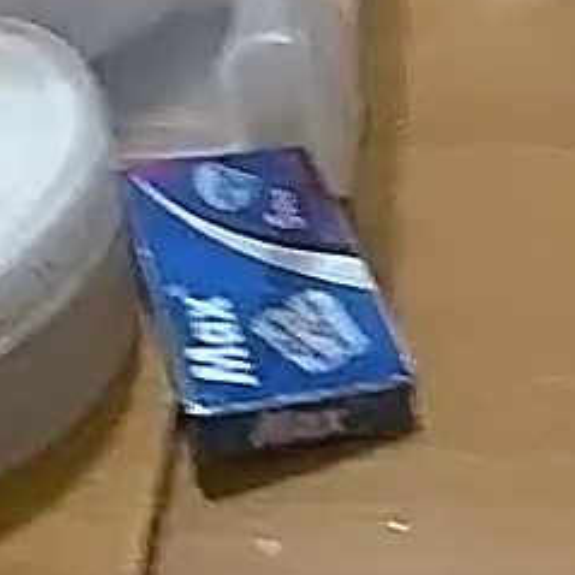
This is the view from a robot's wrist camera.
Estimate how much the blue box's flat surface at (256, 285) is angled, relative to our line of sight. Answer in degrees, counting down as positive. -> -49
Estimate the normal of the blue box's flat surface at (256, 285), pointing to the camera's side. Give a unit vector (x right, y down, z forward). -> x=0.03, y=-0.75, z=-0.66
